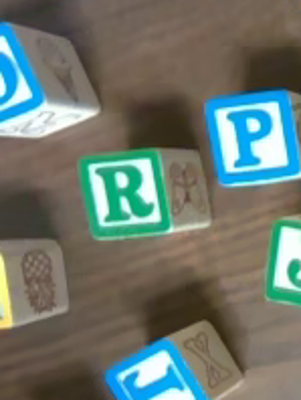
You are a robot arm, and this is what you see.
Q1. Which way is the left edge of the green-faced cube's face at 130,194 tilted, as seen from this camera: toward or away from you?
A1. Away.

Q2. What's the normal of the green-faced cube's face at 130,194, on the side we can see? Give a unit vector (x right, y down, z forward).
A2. x=-0.50, y=0.05, z=-0.86

